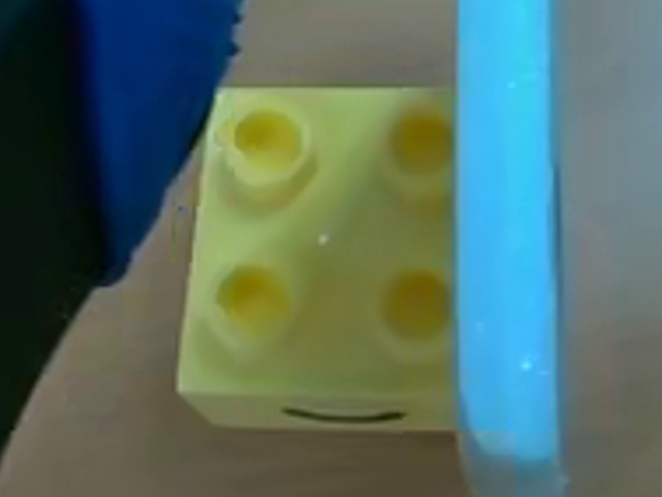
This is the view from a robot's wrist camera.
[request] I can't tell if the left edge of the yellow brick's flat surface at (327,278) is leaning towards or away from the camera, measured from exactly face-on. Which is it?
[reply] away
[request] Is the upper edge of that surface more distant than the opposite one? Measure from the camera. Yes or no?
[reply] yes
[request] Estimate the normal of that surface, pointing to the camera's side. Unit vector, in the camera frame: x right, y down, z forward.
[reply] [-0.14, -0.23, -0.96]
